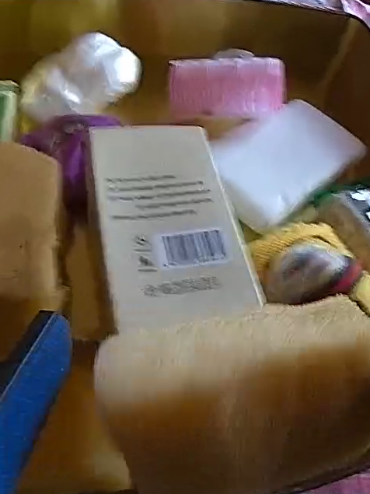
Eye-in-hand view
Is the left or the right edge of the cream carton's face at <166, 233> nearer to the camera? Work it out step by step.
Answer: Normal (right, down, forward): [0.16, -0.57, -0.81]
Result: left
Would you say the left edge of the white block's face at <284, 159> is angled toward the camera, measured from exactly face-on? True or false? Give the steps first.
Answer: Normal (right, down, forward): [0.17, -0.54, -0.83]
Result: true
